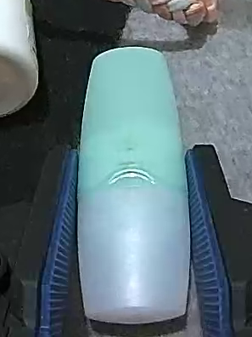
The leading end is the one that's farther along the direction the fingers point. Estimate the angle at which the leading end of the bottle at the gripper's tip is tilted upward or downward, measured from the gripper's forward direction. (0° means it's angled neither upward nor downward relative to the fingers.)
Upward by 37 deg.
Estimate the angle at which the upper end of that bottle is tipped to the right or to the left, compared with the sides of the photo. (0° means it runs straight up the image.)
To the left by 1 deg.
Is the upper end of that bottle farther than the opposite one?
Yes.
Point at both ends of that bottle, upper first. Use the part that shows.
column 130, row 47 and column 133, row 323
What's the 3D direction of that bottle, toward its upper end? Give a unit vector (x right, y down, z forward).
(-0.01, -0.91, 0.40)
